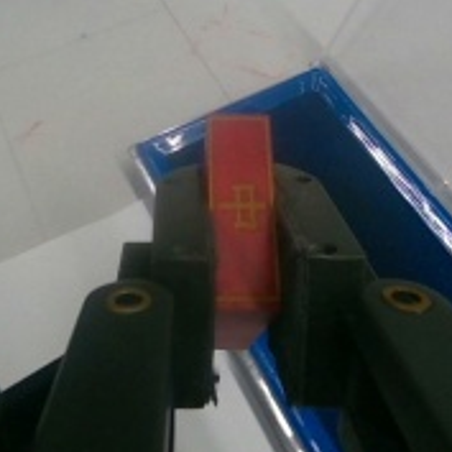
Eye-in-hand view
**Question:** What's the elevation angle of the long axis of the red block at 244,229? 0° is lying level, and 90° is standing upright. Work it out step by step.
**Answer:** Ends: upper 239,114; lower 248,348
Axis, lower to upper (right, down, forward): x=-0.02, y=-0.94, z=0.35
Up: x=0.02, y=-0.44, z=-0.90
Result: 5°

